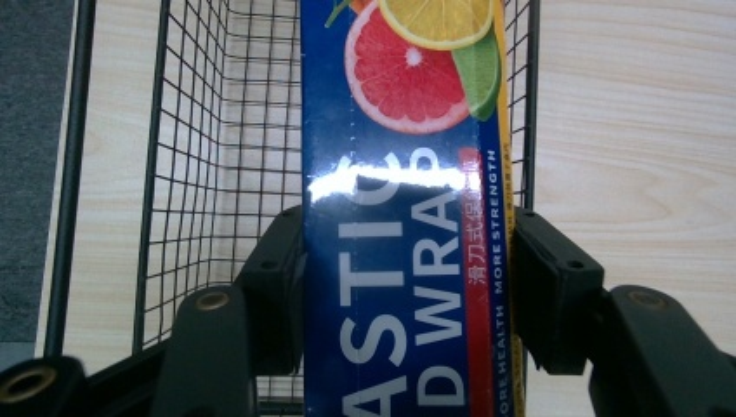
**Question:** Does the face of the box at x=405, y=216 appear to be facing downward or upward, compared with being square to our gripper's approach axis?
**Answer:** Up.

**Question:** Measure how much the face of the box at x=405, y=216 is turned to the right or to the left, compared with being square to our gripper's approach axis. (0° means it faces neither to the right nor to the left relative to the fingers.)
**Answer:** 1 deg left.

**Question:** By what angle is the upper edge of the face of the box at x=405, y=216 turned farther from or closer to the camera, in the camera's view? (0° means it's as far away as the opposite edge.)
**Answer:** 4 deg farther.

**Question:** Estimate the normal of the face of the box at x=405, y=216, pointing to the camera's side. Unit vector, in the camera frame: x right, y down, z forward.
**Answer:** [-0.02, -0.10, -1.00]

